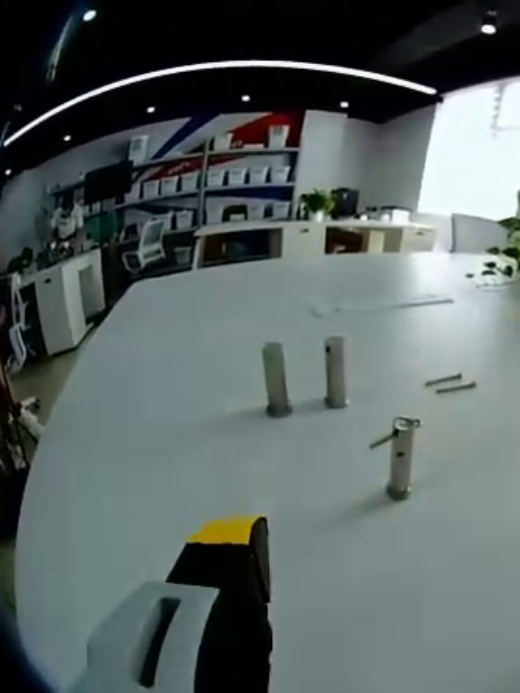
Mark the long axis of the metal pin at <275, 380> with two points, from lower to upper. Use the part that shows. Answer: <279, 417> and <272, 342>
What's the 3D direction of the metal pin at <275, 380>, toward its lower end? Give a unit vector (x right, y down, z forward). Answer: (0.09, 0.93, 0.36)
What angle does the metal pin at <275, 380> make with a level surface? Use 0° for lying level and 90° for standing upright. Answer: 87°.
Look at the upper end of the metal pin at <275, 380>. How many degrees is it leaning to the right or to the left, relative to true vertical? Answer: 1° to the right.
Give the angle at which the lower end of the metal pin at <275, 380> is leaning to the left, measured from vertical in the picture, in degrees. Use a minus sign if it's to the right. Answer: -6
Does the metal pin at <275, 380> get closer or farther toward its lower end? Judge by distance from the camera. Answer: Farther.
